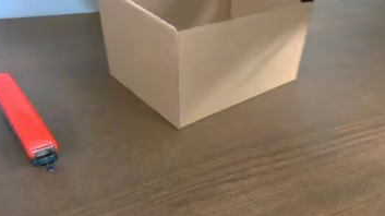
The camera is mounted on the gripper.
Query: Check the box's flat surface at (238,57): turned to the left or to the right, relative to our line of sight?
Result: Right
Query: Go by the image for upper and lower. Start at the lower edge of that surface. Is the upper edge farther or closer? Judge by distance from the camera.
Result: Closer
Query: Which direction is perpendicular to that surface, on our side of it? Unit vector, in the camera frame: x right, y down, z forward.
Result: x=0.60, y=0.43, z=-0.67
